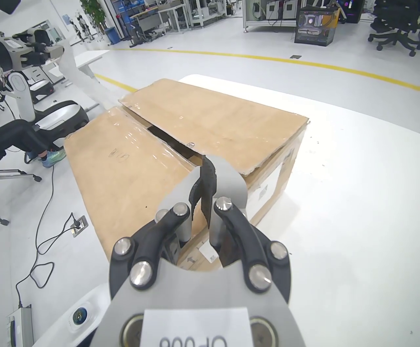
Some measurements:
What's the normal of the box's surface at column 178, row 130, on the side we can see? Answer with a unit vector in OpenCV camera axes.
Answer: (-0.16, -0.59, -0.79)
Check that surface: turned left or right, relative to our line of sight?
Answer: Left
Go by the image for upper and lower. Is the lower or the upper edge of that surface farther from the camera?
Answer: Upper
